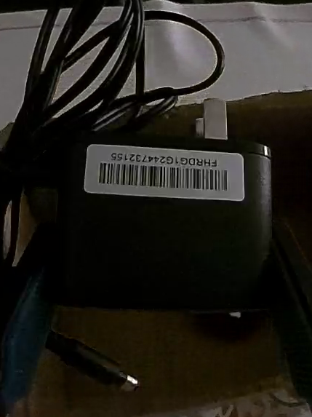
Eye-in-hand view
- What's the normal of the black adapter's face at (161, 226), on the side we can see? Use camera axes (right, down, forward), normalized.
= [0.09, 0.00, -1.00]
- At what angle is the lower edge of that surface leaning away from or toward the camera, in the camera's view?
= 2 degrees away from the camera
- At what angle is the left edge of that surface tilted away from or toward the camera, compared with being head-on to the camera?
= 6 degrees toward the camera
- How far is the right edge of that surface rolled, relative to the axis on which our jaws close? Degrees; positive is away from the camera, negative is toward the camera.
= 5
